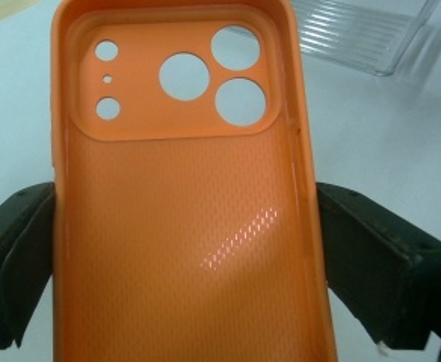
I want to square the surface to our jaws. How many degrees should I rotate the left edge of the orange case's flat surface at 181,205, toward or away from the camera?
0 degrees
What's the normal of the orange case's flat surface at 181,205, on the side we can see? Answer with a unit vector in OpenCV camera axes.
(0.21, -0.16, -0.96)
